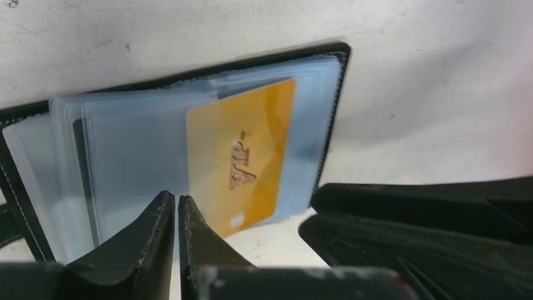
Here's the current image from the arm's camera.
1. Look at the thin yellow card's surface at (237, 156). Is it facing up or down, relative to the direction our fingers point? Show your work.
Normal (right, down, forward): (0.53, 0.50, -0.69)
Fingers: (-0.13, -0.76, 0.64)
Result: up
